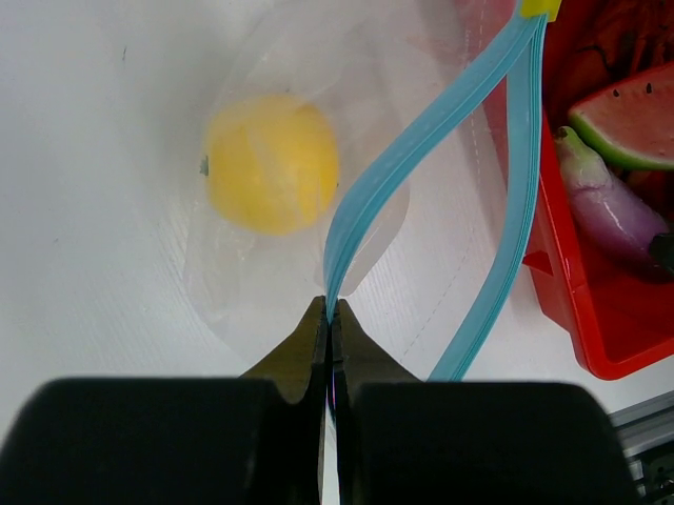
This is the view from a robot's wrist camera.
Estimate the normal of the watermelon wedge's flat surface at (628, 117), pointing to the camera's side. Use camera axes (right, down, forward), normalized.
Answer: (-0.04, -0.17, -0.99)
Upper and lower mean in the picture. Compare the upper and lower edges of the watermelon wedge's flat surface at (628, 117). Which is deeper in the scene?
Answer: The upper edge.
